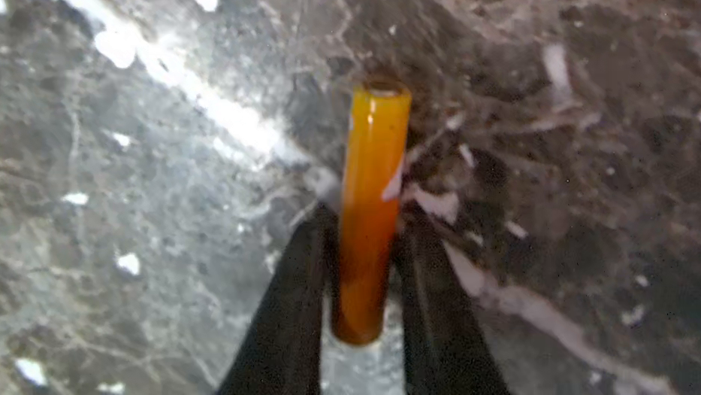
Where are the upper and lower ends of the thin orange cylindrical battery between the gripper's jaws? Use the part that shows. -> x=383, y=79 and x=355, y=344
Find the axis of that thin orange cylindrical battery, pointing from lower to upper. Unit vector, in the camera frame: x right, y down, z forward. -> (0.10, -0.86, -0.50)
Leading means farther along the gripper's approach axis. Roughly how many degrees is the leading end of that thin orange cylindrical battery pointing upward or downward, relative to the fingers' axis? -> Up by 70°
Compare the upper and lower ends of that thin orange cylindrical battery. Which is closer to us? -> Upper
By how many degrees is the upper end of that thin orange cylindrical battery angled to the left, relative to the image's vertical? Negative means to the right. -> -6
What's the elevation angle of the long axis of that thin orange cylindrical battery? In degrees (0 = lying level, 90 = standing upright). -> 1°
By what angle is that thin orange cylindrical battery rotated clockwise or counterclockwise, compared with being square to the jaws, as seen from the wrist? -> CW by 7°
